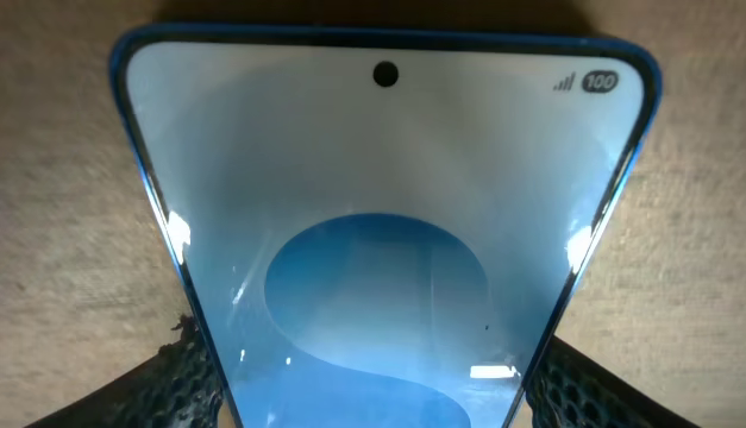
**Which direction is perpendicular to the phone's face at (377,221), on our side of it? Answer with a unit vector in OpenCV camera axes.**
x=-0.02, y=0.54, z=-0.84

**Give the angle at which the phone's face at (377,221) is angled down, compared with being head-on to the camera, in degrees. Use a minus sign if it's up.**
34

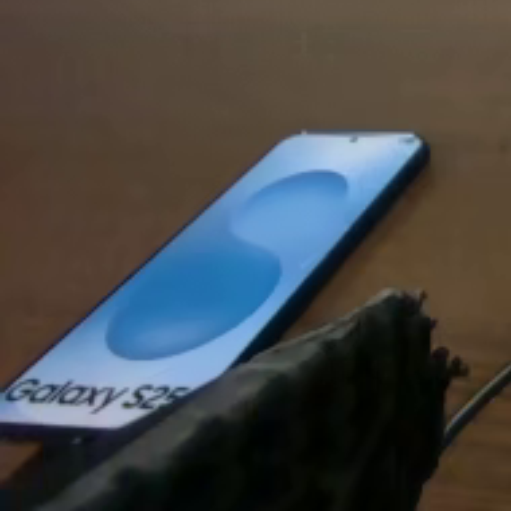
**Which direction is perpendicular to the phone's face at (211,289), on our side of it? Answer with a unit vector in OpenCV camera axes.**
x=-0.36, y=-0.75, z=-0.55

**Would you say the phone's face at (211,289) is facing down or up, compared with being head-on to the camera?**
Up

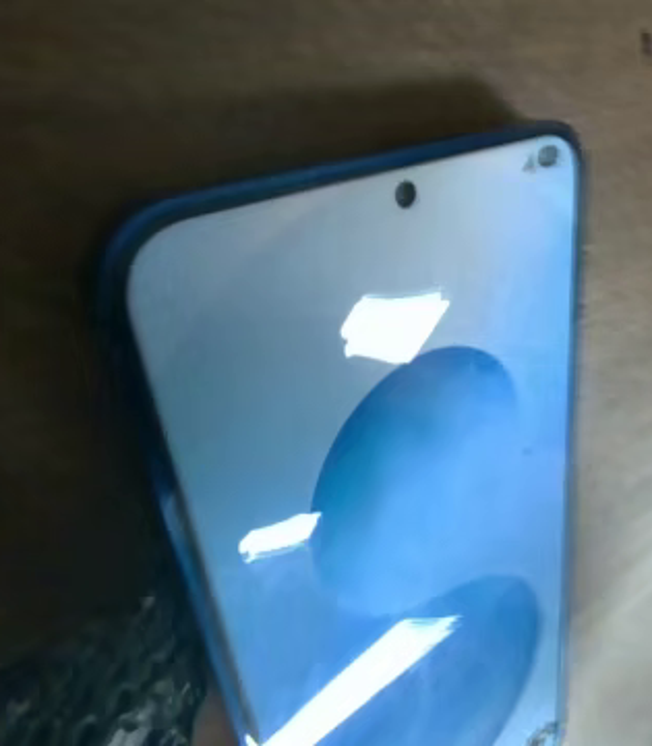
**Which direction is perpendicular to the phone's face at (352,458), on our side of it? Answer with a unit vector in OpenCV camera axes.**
x=0.48, y=0.29, z=-0.83

